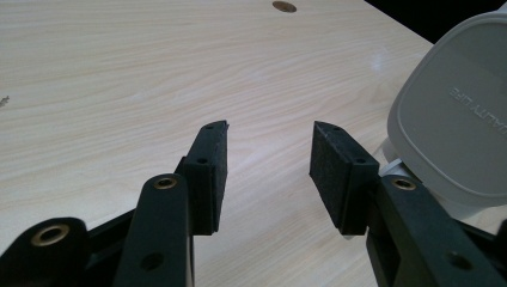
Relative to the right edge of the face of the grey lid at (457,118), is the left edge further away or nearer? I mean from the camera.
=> Further away
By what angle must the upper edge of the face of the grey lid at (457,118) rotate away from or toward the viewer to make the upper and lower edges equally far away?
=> Turn it 12 degrees away from the viewer
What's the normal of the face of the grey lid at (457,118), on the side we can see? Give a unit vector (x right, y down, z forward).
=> x=-0.88, y=0.24, z=-0.41
